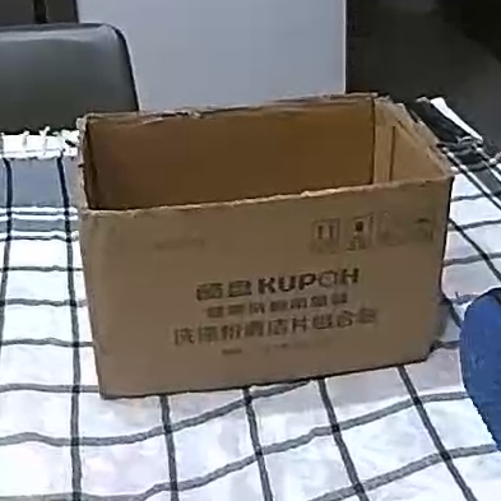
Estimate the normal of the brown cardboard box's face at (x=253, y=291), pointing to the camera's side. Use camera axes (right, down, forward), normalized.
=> (0.16, 0.55, -0.82)
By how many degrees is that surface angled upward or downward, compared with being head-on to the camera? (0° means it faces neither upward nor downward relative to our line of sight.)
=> 37° down
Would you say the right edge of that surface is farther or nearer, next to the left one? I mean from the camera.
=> Farther
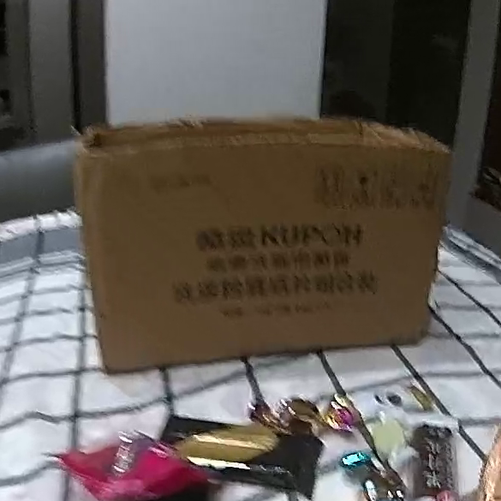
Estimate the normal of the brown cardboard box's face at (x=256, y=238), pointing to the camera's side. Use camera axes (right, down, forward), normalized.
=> (0.19, 0.35, -0.92)
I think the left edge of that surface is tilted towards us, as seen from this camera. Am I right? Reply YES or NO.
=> YES
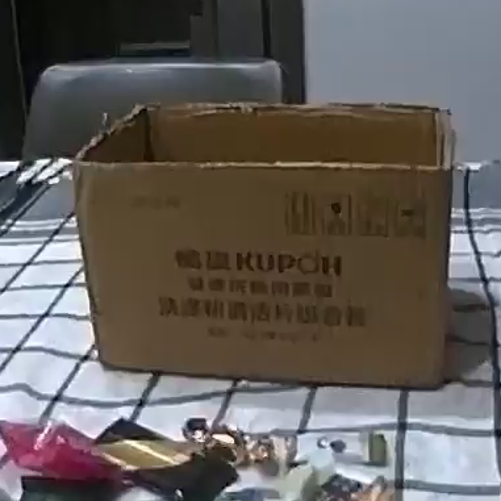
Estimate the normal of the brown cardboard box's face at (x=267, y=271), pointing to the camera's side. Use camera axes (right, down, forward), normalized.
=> (-0.22, 0.43, -0.88)
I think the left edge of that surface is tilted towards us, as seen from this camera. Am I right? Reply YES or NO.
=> NO
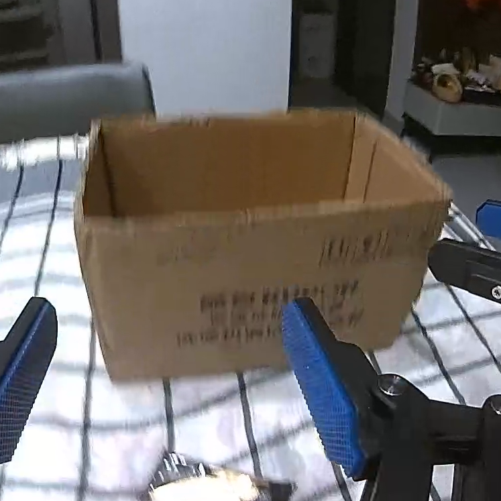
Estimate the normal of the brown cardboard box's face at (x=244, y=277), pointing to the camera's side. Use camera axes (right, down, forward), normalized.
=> (0.20, 0.64, -0.74)
